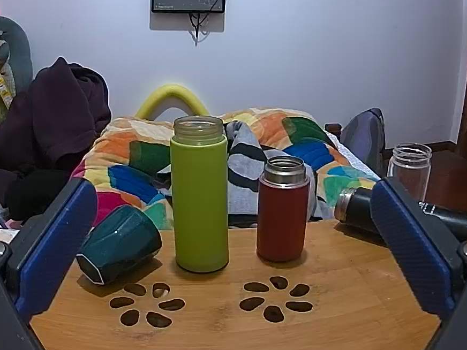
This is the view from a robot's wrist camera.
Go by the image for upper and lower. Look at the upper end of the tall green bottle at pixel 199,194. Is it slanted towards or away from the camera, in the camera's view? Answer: towards
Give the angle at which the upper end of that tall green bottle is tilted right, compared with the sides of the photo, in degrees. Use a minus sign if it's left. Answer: 0
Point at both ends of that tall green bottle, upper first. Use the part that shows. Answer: 200,116 and 200,272
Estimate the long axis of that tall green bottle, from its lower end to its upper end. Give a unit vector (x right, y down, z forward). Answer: [0.03, -0.94, -0.35]
